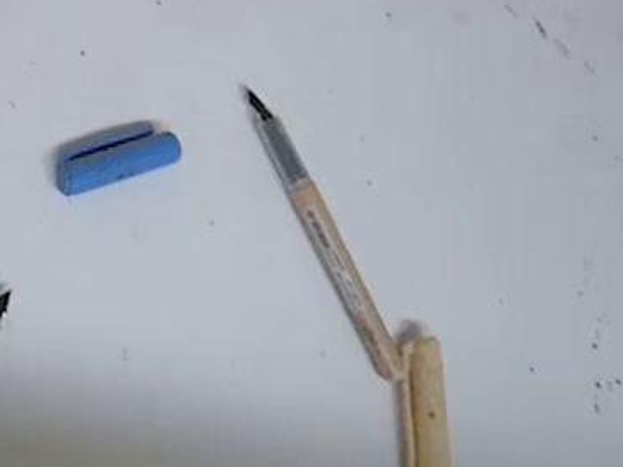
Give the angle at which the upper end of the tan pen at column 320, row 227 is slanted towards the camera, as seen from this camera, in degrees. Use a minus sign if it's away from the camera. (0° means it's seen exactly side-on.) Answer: 6
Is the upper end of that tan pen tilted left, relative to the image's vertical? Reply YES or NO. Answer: YES
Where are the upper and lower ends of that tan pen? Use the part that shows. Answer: column 249, row 88 and column 398, row 381
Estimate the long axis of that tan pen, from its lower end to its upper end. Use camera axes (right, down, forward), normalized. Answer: x=-0.43, y=-0.90, z=-0.10
